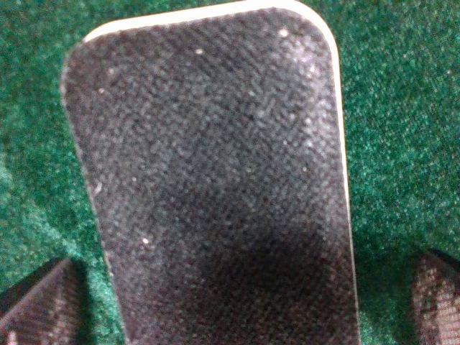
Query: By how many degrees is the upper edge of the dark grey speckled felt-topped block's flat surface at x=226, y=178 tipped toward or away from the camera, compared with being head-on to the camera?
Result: 16° toward.
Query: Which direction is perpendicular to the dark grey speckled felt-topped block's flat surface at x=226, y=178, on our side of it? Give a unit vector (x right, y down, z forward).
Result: [-0.01, 0.27, -0.96]
